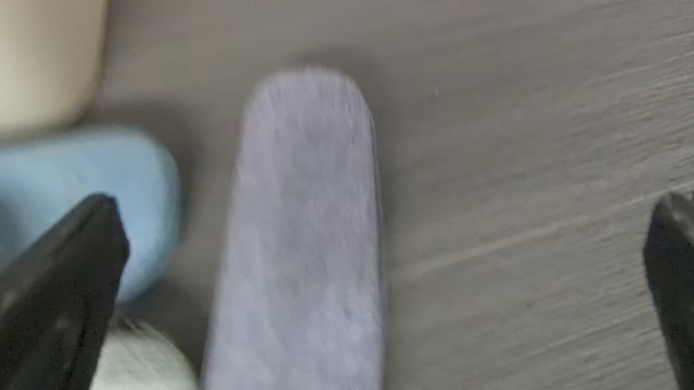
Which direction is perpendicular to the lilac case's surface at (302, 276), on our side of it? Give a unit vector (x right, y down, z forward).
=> (0.02, -0.23, -0.97)
